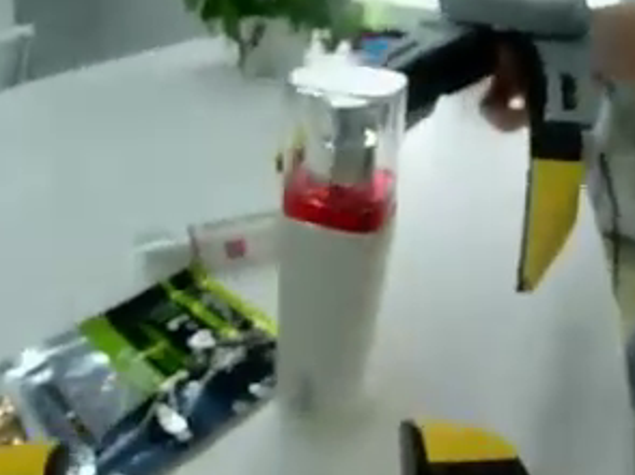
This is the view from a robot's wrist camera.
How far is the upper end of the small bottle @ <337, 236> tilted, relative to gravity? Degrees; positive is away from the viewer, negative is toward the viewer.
4
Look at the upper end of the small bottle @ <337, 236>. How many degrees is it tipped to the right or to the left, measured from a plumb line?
1 degree right.
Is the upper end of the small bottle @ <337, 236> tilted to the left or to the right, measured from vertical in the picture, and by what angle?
7 degrees right.
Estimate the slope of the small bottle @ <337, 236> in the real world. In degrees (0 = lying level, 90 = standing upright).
86 degrees.
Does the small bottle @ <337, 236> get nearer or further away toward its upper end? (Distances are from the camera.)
Nearer.
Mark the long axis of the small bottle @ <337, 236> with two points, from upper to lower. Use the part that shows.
<352, 61> and <310, 409>
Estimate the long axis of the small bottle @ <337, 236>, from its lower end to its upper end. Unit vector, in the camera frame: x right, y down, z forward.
x=0.09, y=-0.88, z=-0.46
